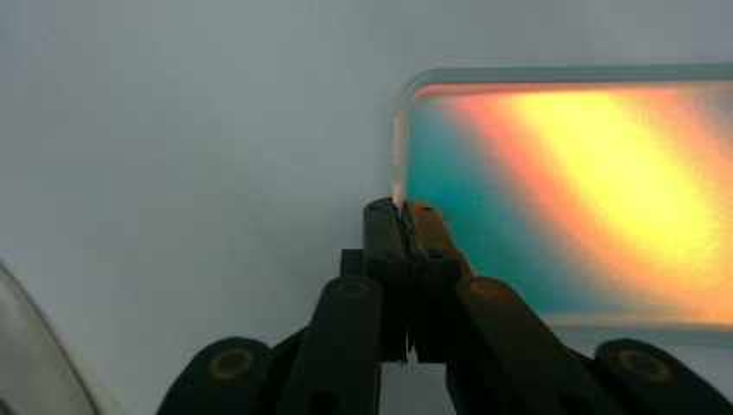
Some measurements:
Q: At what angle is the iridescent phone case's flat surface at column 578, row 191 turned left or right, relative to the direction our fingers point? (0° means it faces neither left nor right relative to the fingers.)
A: 6° left
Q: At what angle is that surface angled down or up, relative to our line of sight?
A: 3° down
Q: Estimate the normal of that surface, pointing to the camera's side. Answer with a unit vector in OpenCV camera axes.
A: x=-0.09, y=0.09, z=-0.99
